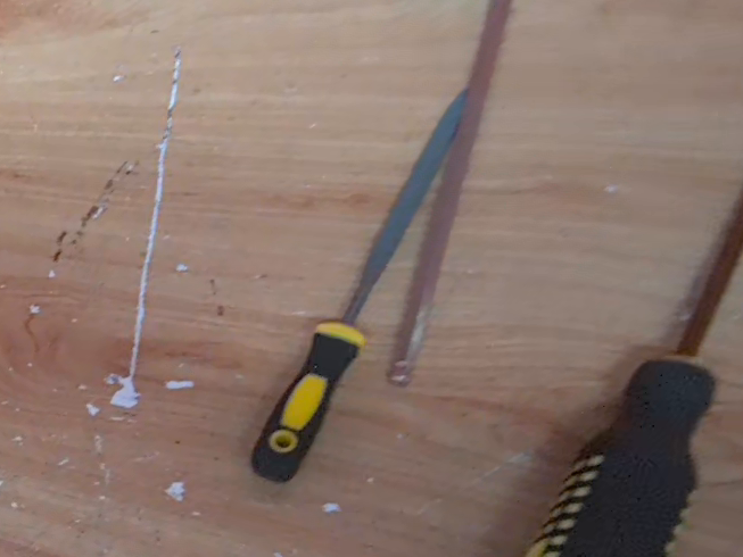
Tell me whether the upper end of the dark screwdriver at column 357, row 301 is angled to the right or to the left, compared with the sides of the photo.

right

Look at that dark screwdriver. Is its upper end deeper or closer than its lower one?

deeper

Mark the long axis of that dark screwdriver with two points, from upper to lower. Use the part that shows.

column 465, row 91 and column 266, row 478

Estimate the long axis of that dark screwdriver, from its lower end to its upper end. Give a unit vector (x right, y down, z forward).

(0.29, -0.72, 0.63)

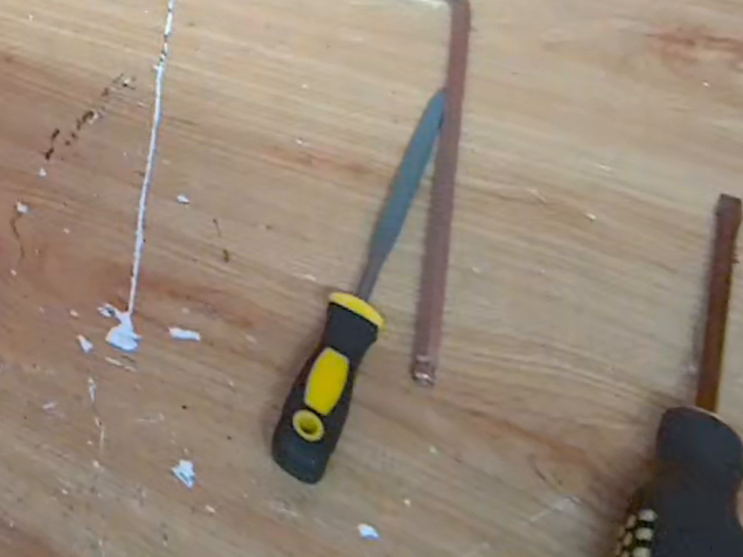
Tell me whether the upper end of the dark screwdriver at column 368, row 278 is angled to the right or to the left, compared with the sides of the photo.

right

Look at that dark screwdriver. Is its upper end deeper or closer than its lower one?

deeper

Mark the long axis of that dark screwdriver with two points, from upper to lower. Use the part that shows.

column 442, row 91 and column 290, row 474

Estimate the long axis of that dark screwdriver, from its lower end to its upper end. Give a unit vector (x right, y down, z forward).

(0.32, -0.67, 0.68)

